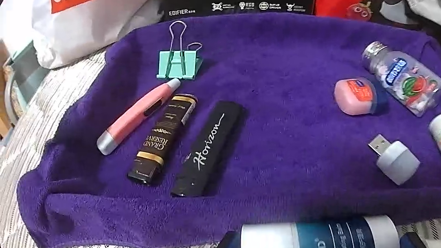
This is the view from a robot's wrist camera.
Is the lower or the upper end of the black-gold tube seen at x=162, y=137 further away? upper
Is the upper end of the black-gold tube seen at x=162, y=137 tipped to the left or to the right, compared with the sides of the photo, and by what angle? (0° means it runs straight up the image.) 28° right
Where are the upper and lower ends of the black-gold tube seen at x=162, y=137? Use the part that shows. x=188, y=92 and x=140, y=184
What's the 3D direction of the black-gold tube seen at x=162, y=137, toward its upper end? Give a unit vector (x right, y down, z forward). (0.32, -0.73, 0.60)
